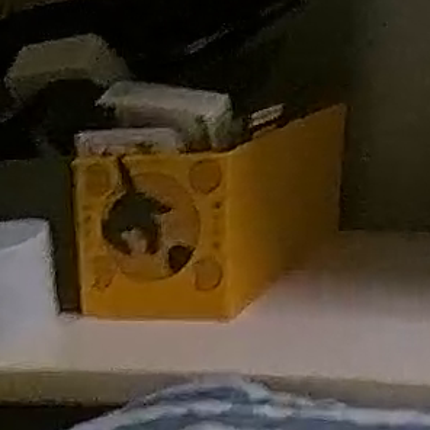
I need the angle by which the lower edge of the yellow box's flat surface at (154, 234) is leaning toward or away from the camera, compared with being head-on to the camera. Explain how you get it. Normal (right, down, forward): (-0.37, 0.20, -0.91)
Result: away from the camera by 14 degrees
